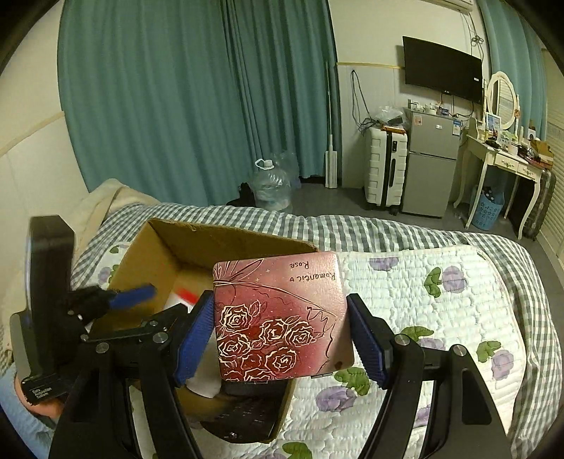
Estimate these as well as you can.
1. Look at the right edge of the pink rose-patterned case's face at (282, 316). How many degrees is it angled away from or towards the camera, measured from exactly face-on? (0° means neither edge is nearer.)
2 deg towards the camera
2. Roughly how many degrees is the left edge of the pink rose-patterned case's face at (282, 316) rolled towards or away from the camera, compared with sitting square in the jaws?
2 deg away from the camera
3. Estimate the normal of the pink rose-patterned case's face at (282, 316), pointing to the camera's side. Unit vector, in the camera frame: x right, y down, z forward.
(-0.03, -0.42, -0.91)
